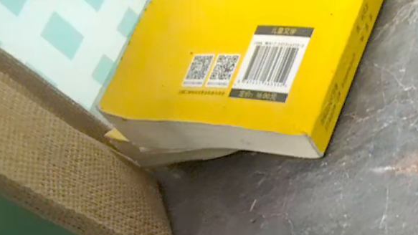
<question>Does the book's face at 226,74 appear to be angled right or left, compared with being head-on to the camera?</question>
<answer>left</answer>
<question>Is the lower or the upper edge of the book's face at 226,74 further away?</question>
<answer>the upper edge</answer>
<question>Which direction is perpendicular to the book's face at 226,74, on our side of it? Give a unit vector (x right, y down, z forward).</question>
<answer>x=-0.59, y=-0.60, z=-0.53</answer>
